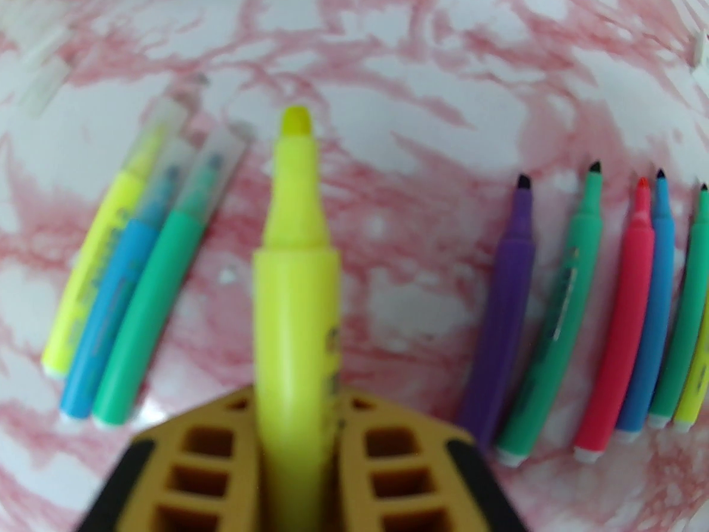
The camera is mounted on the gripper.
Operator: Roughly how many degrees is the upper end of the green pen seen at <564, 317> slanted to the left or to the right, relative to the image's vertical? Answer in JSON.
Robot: {"direction": "right", "degrees": 16}
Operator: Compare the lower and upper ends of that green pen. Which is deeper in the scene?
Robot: Upper
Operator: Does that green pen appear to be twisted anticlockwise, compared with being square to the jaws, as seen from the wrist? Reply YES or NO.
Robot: NO
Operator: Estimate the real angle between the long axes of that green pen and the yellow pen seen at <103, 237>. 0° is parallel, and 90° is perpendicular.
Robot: 3°
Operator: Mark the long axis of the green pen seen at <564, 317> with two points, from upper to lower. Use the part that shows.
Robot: <593, 160> and <504, 464>
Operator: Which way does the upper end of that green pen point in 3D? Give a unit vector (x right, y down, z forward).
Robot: (0.35, -0.93, 0.10)
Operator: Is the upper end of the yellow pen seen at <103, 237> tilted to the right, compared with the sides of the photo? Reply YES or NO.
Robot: YES
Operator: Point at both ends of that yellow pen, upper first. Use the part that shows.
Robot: <174, 101> and <50, 376>
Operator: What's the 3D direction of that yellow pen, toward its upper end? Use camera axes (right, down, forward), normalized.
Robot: (0.41, -0.91, 0.09)
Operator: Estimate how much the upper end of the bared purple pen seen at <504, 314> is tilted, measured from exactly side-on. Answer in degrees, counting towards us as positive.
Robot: -3
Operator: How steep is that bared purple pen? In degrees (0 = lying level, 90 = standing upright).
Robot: 0°
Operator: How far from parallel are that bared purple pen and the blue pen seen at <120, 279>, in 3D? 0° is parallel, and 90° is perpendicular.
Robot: 9°
